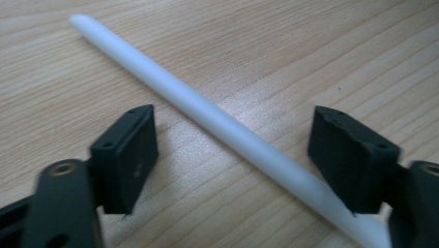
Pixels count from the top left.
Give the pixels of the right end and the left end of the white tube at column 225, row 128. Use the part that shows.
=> column 389, row 247 and column 71, row 17
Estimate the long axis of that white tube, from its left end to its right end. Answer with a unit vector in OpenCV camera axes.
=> x=0.80, y=0.58, z=-0.18
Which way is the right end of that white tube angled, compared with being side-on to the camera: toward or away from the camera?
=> toward
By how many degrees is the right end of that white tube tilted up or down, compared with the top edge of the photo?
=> 36° down
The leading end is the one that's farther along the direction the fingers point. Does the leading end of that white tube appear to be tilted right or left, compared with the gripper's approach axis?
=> left
